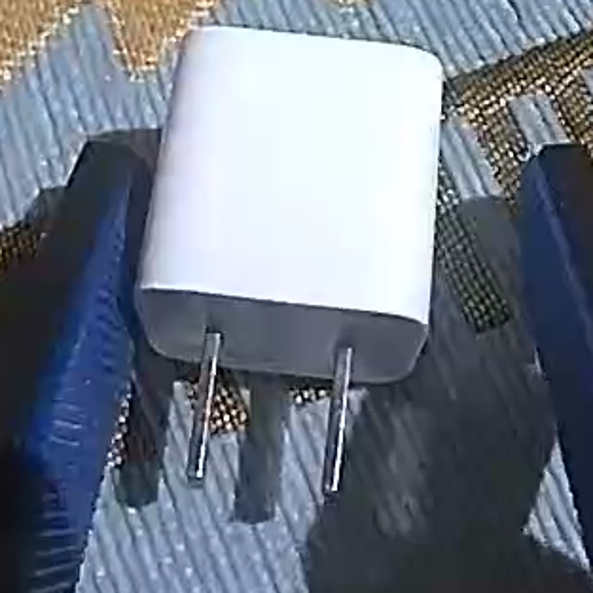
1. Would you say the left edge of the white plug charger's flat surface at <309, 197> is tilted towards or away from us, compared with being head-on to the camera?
towards
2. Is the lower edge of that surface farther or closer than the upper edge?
closer
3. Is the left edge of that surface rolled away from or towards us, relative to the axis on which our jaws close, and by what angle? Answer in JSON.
{"direction": "towards", "degrees": 11}
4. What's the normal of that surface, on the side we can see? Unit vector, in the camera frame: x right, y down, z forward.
(0.18, -0.34, -0.92)
